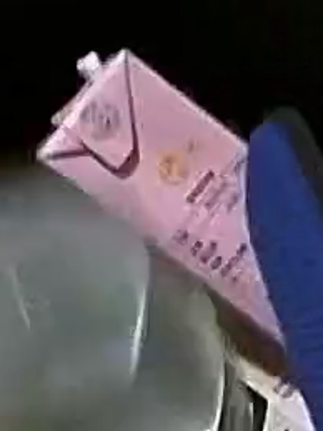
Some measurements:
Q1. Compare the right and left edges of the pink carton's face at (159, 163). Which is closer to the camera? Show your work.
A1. Normal (right, down, forward): x=0.18, y=-0.05, z=-0.98
Result: The left edge.

